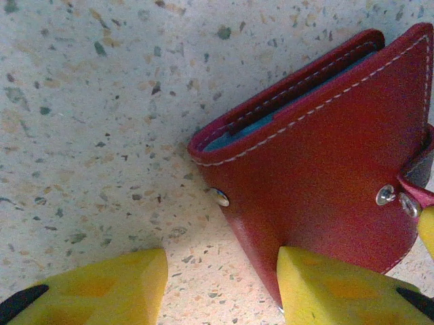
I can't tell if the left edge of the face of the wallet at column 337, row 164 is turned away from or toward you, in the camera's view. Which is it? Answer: toward
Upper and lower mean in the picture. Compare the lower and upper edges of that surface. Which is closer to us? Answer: upper
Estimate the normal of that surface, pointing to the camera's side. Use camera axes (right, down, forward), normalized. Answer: x=0.35, y=0.41, z=-0.85
